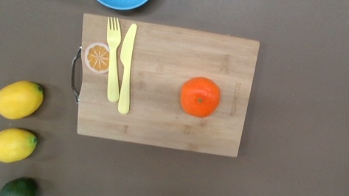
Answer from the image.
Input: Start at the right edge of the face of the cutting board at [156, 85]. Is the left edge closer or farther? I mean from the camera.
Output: farther
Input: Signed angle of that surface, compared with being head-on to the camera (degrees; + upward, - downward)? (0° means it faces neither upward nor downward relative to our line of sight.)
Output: -11
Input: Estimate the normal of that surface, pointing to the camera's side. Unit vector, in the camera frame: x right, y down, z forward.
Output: [-0.09, 0.23, -0.97]
